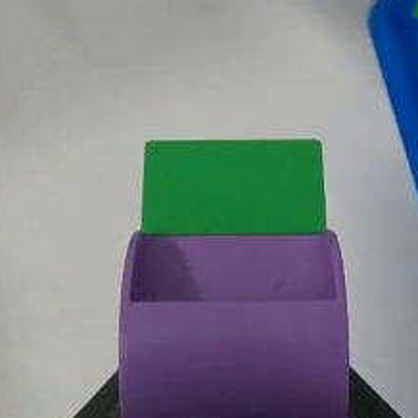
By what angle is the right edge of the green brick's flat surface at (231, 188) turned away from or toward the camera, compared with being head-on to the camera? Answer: 1° toward the camera.
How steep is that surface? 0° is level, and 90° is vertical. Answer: 33°.
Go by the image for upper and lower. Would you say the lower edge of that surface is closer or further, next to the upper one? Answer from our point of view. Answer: Closer.
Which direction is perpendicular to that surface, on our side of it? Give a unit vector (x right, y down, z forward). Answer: x=-0.04, y=-0.46, z=-0.89
